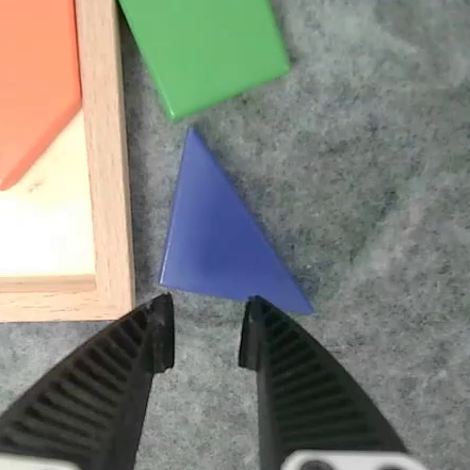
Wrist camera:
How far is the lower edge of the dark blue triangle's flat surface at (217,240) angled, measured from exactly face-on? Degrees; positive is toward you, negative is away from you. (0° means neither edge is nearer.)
-18
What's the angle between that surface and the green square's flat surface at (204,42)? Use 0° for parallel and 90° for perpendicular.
3 degrees.
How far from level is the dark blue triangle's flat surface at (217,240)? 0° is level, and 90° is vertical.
1 degree.
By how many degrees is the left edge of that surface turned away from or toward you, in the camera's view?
2 degrees toward me.
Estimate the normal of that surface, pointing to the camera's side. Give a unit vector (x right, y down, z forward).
(0.07, 0.29, -0.95)
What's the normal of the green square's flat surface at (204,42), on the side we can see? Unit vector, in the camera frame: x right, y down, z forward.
(0.05, 0.25, -0.97)
